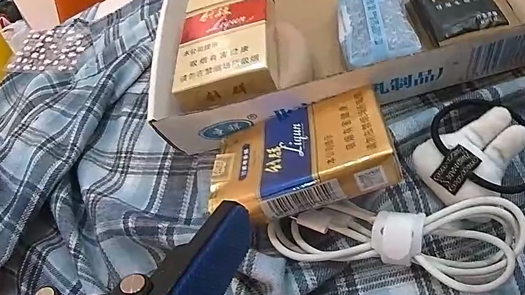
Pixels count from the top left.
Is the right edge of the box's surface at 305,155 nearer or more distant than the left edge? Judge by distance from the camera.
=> nearer
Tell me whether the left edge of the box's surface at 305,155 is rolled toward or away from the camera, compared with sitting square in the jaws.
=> away
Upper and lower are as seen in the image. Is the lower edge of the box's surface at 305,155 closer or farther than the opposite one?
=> closer
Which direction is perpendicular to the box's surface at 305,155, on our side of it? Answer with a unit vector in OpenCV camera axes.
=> x=-0.44, y=-0.71, z=-0.55
